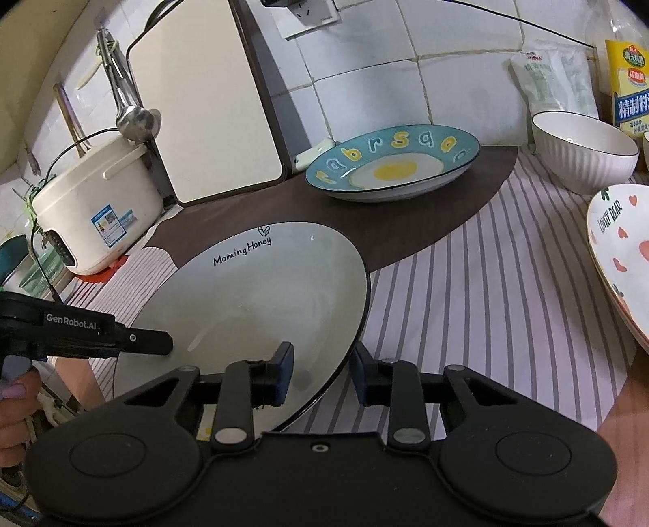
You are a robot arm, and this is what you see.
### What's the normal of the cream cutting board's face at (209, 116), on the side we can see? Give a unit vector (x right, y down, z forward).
[-0.39, 0.53, -0.75]

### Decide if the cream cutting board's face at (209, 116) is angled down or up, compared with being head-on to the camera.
down

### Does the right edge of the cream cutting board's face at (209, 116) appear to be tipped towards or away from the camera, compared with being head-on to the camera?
towards the camera

